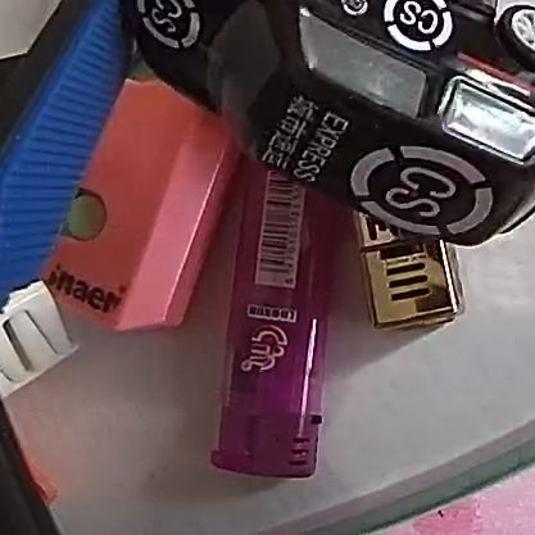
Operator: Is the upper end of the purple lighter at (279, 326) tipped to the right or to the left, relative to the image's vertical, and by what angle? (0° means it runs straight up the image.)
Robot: right by 7°
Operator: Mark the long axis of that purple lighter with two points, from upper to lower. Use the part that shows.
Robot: (297, 171) and (262, 477)
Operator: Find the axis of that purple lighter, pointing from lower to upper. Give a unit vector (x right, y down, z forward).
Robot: (0.12, -0.99, -0.03)
